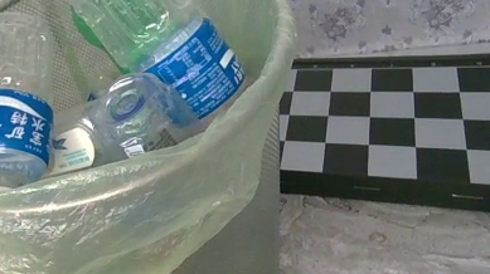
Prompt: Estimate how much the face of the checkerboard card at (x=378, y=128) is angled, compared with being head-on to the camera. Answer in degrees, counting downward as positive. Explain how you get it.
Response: Normal (right, down, forward): (-0.10, -0.68, -0.72)
Result: -44

